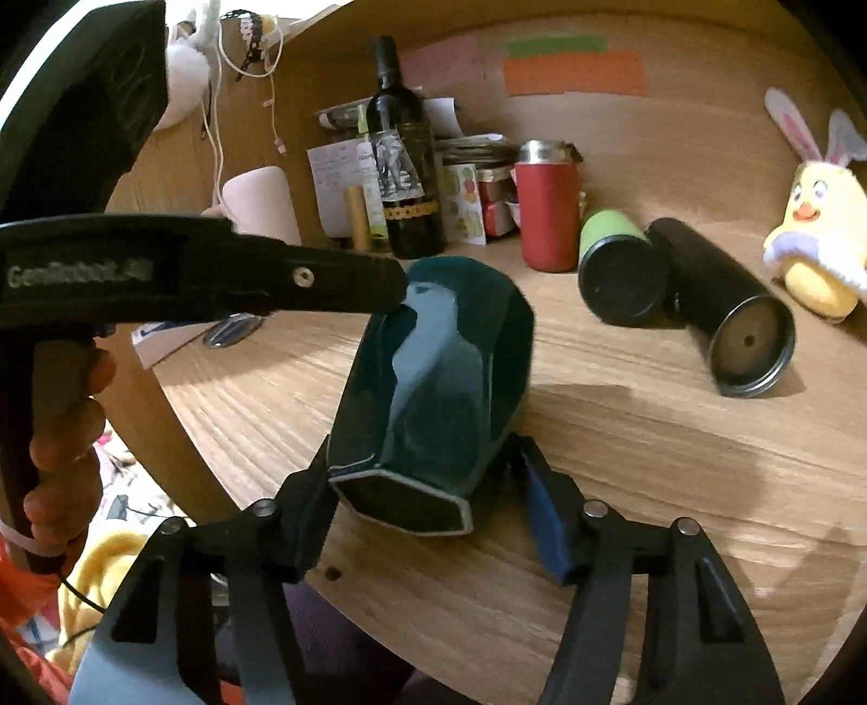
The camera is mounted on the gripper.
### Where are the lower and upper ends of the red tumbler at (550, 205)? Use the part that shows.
(553, 272) and (544, 140)

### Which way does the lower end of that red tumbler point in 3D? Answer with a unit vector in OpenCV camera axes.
[0.15, 0.85, 0.51]

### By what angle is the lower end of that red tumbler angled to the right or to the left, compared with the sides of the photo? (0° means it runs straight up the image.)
4 degrees right

